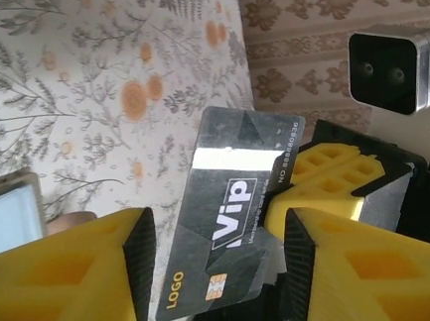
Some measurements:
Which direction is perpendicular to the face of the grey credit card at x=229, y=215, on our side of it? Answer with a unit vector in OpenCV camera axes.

(0.56, 0.38, -0.74)

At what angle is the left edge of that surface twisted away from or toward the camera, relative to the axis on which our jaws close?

Toward by 34 deg

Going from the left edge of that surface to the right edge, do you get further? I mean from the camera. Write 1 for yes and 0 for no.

1

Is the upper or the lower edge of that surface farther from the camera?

Lower

